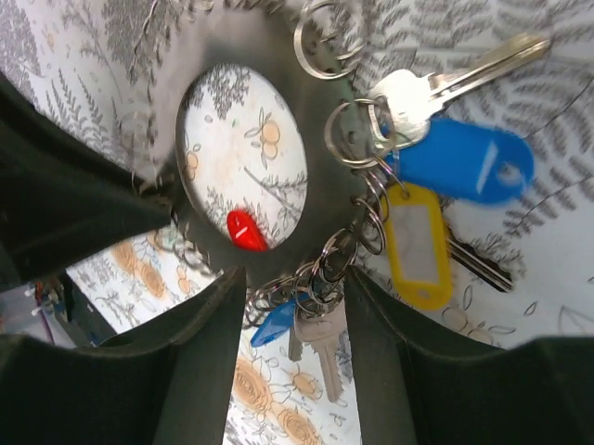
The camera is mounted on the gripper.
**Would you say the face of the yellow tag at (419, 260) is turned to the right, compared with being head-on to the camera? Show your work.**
Normal (right, down, forward): x=-0.61, y=0.27, z=-0.74
Result: No

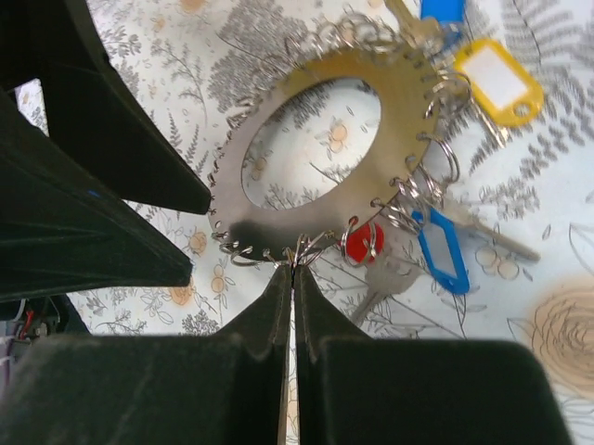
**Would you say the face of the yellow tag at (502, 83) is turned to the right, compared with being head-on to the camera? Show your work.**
Normal (right, down, forward): x=-0.57, y=-0.10, z=-0.81
Result: No

